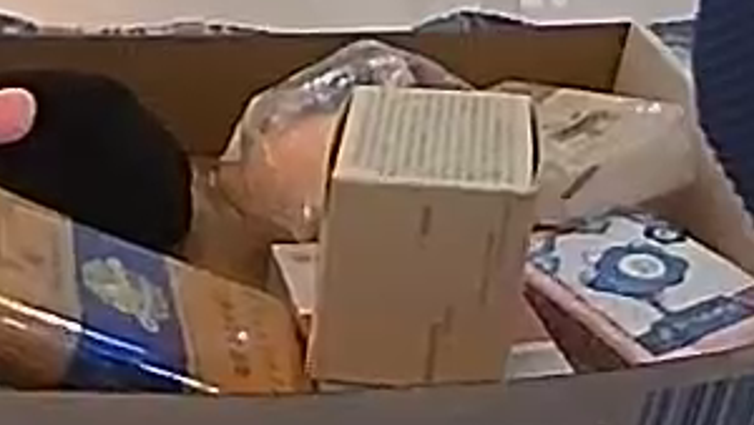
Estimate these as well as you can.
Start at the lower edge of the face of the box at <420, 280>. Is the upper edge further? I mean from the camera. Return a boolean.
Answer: False
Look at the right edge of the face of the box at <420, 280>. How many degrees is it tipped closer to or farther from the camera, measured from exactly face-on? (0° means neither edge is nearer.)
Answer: Closer to the camera by 2 deg.
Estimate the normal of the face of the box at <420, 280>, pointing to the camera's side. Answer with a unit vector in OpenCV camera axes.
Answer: [-0.05, 0.46, -0.89]
